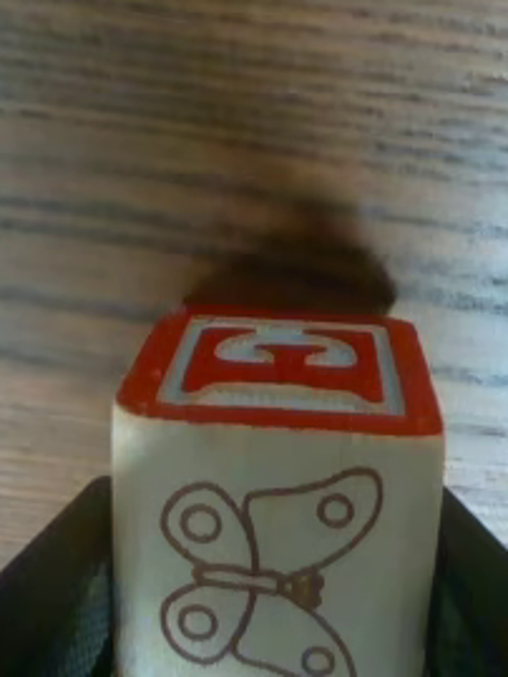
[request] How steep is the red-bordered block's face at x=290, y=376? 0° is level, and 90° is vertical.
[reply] 74 degrees
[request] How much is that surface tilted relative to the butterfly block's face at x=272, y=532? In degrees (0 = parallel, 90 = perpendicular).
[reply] 85 degrees
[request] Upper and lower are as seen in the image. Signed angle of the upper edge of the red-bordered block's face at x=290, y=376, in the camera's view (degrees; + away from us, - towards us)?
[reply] 63
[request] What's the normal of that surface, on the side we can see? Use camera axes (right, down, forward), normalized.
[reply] [0.05, -0.91, -0.42]
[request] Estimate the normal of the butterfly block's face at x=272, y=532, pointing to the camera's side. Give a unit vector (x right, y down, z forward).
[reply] [-0.02, 0.34, -0.94]
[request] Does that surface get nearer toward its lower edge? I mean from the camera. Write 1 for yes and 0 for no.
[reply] 0
